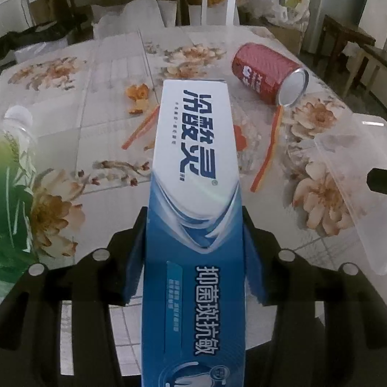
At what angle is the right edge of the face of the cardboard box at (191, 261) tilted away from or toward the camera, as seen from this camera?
away by 3°
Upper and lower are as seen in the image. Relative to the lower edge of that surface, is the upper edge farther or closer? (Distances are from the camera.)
farther
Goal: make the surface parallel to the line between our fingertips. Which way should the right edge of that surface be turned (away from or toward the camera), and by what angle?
turn it toward the camera by 2°
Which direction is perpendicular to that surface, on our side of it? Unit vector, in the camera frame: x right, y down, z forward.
[0.06, -0.49, -0.87]
